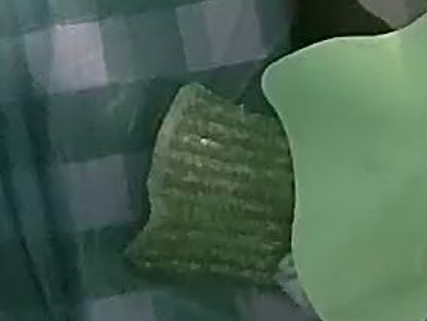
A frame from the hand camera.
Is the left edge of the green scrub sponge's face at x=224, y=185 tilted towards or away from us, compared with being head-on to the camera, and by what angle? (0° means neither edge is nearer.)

towards us by 16°

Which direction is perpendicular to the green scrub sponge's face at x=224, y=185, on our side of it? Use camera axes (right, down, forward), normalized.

[0.26, -0.01, -0.97]

